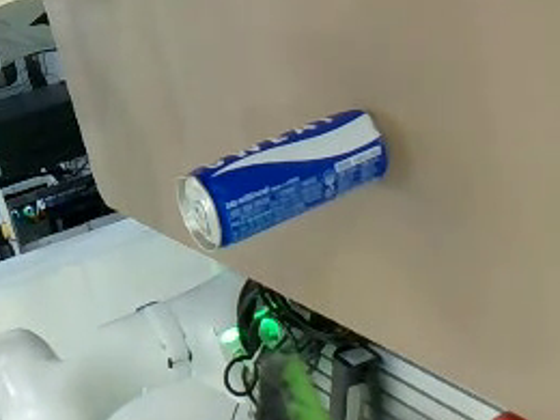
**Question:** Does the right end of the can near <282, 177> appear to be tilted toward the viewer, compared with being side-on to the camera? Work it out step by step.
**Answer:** Ends: right <380, 133>; left <184, 220>
Axis, left to right (right, down, forward): [0.82, -0.37, 0.44]
Result: no

